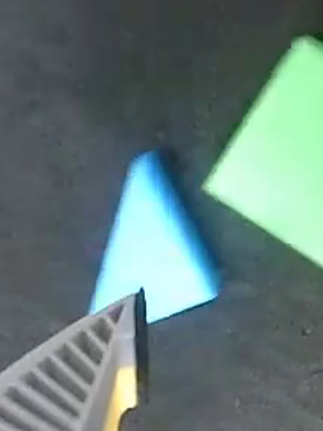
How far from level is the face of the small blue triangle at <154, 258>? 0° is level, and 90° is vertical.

2 degrees.

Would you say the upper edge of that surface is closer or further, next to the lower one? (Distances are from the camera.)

Closer.

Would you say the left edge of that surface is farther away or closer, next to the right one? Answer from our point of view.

Farther away.

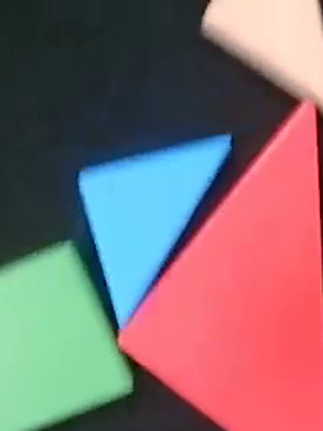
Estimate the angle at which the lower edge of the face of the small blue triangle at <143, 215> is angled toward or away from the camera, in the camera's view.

Away by 5 degrees.

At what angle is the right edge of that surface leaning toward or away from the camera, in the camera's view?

Toward by 5 degrees.

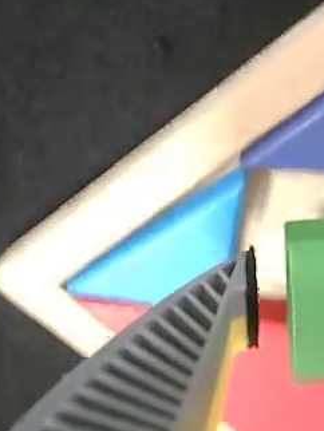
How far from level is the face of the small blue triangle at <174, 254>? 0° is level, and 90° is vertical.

2 degrees.

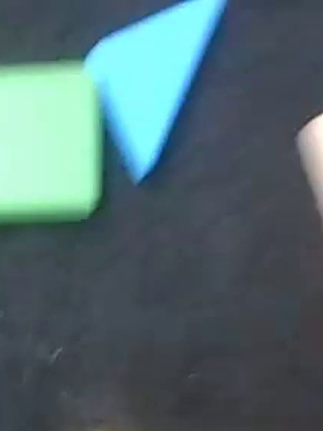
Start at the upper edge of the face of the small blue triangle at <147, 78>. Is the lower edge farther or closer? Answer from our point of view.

Closer.

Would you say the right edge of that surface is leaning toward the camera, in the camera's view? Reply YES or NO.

NO

